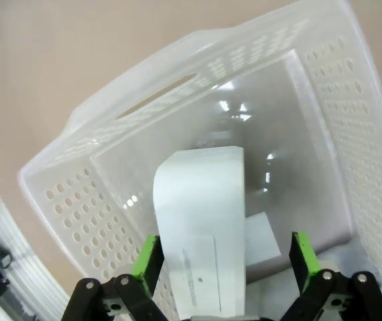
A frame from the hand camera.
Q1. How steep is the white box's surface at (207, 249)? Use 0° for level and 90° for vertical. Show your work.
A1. Normal (right, down, forward): [-0.15, 0.24, -0.96]
Up: [-0.17, 0.26, -0.95]
Result: 2 degrees

